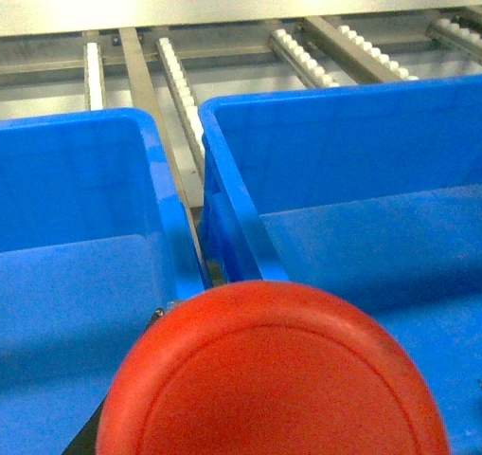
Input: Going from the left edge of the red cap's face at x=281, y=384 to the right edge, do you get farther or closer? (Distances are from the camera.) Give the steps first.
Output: Normal (right, down, forward): (0.14, -0.35, -0.93)
Result: Farther
